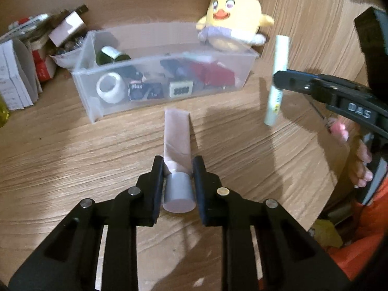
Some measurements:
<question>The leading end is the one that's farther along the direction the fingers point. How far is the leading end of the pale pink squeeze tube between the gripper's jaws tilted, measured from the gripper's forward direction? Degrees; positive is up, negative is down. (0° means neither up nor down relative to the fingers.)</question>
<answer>15</answer>
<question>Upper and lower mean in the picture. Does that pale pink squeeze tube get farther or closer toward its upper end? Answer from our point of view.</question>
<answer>farther</answer>
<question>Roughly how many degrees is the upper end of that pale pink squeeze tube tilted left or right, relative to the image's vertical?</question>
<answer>left by 4 degrees</answer>
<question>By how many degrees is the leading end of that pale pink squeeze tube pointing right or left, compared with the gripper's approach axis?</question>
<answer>left by 2 degrees</answer>
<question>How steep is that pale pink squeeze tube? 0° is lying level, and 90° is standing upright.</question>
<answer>18 degrees</answer>
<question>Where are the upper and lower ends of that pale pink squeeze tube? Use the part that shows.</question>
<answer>x=175, y=109 and x=181, y=213</answer>
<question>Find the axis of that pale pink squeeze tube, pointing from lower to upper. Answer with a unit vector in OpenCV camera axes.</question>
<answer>x=-0.12, y=-0.63, z=0.77</answer>
